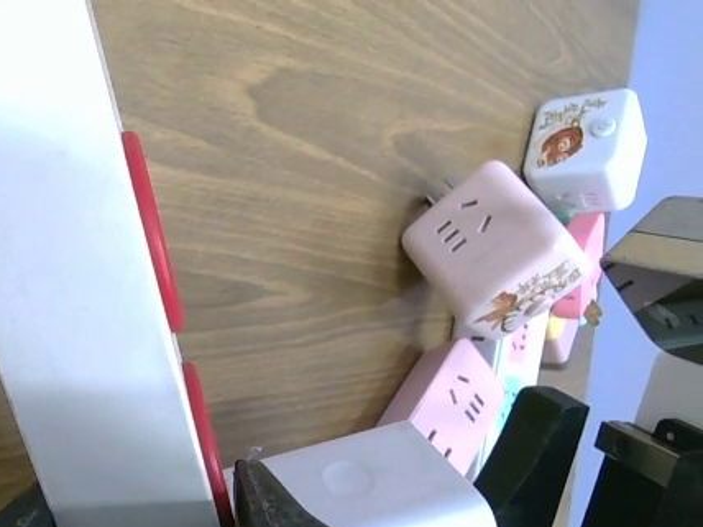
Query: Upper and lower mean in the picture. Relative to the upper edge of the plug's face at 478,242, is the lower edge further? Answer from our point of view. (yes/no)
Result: no
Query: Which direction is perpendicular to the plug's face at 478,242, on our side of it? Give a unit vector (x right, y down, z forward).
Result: [-0.47, -0.28, -0.84]
